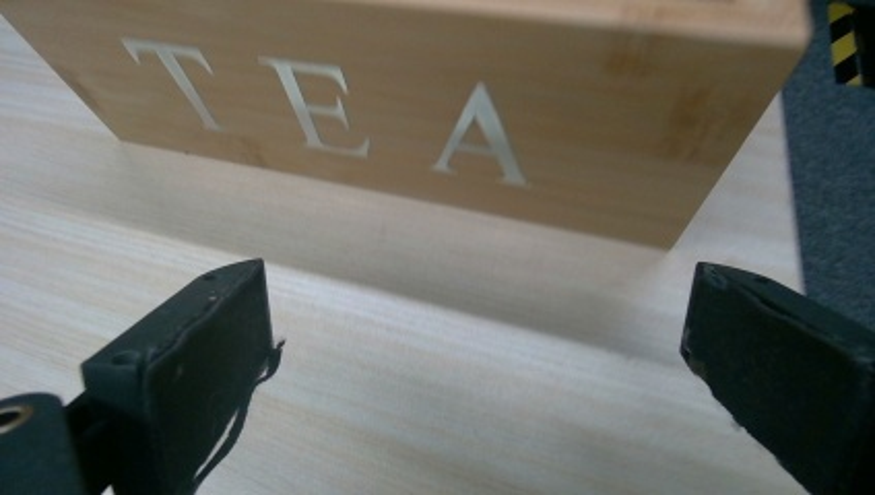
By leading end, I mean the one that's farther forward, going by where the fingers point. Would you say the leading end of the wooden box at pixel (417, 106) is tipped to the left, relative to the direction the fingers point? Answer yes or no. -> yes
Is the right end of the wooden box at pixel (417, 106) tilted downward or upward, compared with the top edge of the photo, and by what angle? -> 6 degrees down
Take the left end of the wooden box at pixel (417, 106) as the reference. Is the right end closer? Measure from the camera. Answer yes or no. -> yes
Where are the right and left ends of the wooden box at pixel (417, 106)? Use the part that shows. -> (774, 145) and (13, 64)
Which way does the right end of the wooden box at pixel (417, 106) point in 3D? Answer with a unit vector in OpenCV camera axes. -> x=0.94, y=0.19, z=-0.28
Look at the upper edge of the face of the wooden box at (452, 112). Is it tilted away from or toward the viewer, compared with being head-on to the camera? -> toward
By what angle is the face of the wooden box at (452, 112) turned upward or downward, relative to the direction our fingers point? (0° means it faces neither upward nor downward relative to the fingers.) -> 41 degrees down
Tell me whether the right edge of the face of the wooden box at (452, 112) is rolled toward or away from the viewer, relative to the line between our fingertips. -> toward
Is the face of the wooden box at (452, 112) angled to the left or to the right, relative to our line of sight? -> left
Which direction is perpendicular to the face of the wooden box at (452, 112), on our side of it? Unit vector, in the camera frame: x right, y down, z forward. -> x=-0.31, y=0.82, z=-0.49
